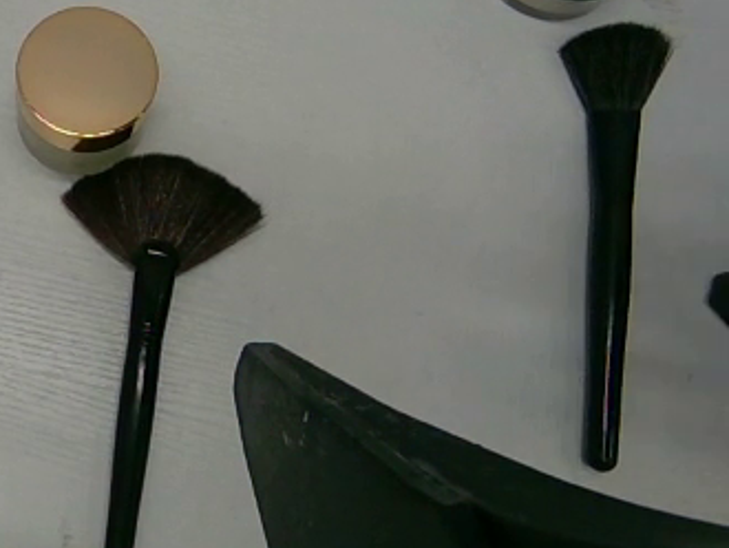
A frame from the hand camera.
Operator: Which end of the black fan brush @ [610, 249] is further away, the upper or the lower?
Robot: the upper end
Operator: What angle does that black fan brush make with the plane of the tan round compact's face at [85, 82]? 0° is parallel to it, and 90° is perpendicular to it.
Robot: 1°
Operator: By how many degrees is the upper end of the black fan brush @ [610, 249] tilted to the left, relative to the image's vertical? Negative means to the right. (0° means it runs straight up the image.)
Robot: -2
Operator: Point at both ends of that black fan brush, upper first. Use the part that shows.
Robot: [618, 26] and [601, 470]
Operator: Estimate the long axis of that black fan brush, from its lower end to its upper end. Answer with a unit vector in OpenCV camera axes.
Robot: [0.09, -0.96, 0.25]
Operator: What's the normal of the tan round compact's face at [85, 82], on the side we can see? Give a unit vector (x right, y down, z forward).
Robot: [0.35, -0.19, -0.92]
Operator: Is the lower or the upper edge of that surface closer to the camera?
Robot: the lower edge
